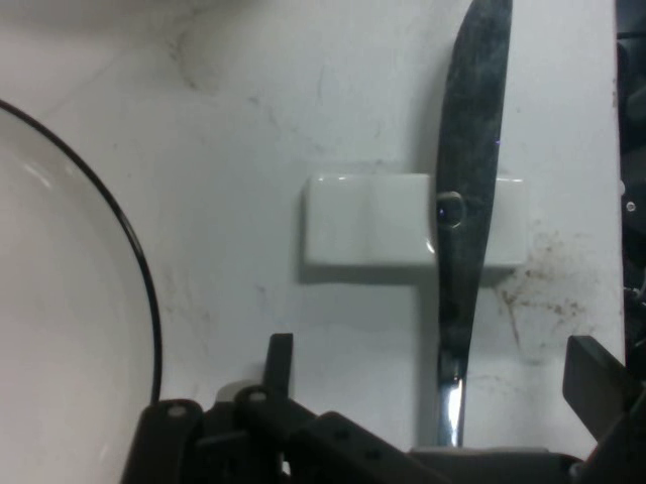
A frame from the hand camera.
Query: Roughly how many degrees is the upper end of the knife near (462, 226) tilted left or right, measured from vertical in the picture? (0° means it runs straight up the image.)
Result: Right by 4°
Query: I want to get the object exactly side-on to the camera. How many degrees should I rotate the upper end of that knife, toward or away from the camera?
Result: Turn it away from the camera by 8°
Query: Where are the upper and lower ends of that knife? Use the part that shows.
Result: (481, 0) and (446, 446)
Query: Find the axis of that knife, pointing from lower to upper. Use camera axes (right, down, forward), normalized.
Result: (0.04, -0.99, -0.16)
